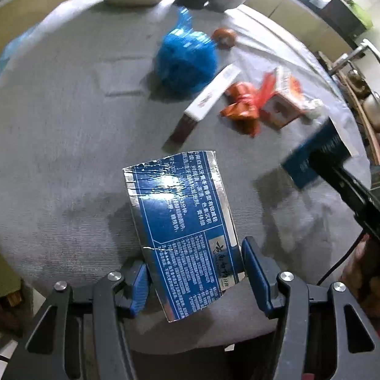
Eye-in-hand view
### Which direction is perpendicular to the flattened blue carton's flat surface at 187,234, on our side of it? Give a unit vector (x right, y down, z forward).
x=0.29, y=-0.14, z=-0.95

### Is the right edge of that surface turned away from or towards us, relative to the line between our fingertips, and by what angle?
19° away

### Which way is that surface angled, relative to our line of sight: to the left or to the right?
right

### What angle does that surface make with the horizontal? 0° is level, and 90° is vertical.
7°

